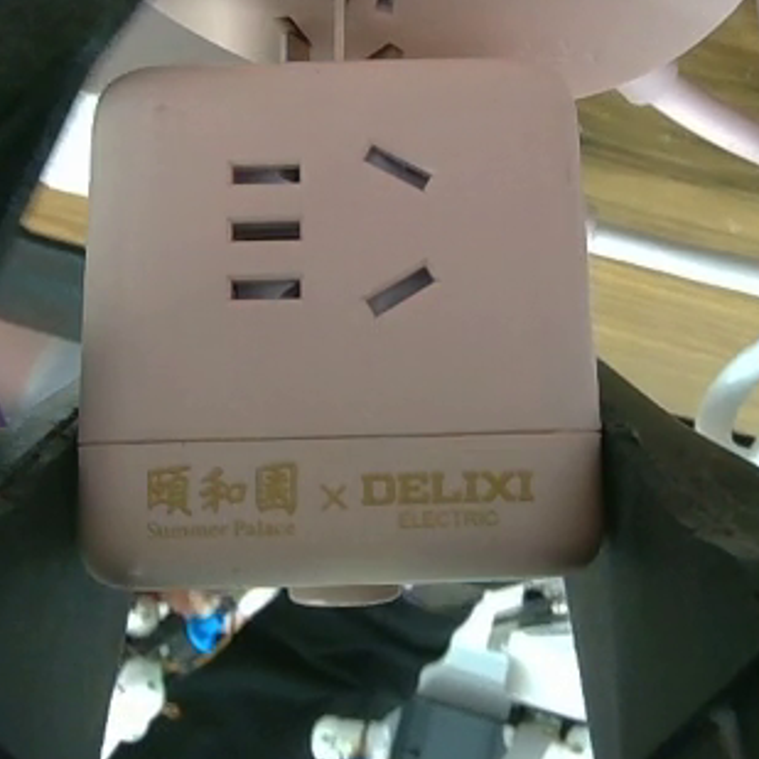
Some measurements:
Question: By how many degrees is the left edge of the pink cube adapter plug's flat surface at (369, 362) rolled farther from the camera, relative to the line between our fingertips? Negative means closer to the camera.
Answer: -3

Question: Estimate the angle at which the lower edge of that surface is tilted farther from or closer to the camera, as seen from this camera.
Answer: closer by 3 degrees

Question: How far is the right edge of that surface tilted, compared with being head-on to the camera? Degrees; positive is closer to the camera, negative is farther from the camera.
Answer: -1

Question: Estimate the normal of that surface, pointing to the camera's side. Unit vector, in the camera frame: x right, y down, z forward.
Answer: [0.03, -0.04, -1.00]

